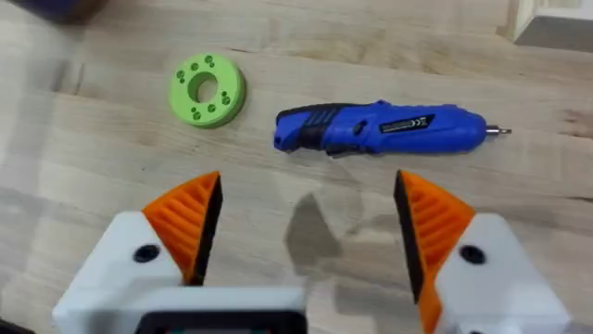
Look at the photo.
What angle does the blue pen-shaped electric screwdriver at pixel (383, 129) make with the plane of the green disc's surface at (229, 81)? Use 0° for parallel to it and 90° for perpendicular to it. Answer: 2°.
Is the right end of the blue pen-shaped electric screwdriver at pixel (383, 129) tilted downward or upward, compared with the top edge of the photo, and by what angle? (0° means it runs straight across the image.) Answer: 1° downward.
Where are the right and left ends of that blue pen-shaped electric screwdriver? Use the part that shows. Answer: (510, 132) and (274, 127)
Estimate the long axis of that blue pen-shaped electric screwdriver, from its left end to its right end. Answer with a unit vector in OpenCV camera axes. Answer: (0.97, 0.04, -0.24)
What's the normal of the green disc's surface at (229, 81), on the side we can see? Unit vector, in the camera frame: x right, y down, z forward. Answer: (-0.20, -0.14, -0.97)
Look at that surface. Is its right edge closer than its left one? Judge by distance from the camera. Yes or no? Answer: Yes.
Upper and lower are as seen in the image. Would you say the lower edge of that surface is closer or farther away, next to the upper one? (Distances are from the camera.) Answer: Closer.
